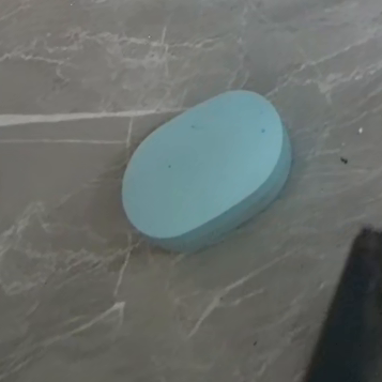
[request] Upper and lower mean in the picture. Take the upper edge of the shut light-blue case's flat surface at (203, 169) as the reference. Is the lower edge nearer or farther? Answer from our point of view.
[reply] nearer
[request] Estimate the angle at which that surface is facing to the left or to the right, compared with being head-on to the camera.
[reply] left by 19°
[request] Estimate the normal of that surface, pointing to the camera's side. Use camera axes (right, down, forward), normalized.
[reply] x=-0.32, y=-0.29, z=-0.90
